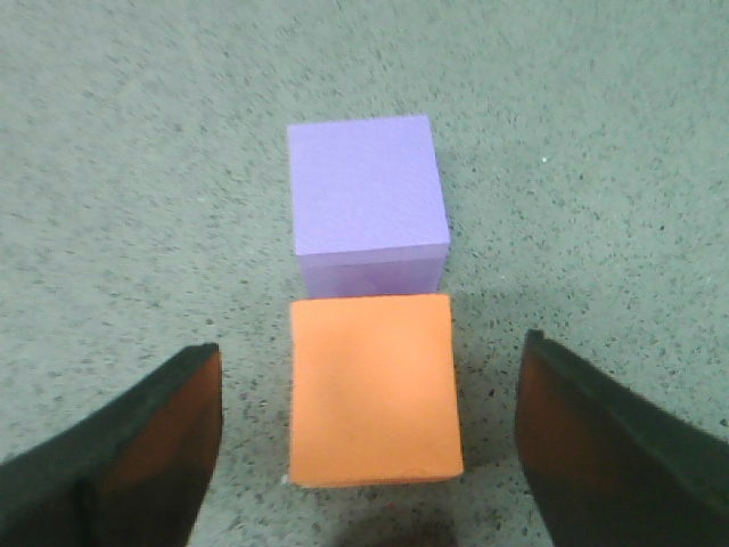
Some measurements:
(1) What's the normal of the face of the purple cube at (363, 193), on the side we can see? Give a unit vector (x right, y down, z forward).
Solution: x=-0.03, y=-0.35, z=-0.94
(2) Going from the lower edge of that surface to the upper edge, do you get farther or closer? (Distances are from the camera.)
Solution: farther
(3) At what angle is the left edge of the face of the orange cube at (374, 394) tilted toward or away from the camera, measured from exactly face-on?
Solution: 1 degree away from the camera
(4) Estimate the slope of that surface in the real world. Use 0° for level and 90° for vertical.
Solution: 1 degree
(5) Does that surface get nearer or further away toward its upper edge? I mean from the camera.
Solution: further away
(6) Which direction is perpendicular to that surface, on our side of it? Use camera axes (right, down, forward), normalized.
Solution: x=-0.04, y=-0.38, z=-0.92
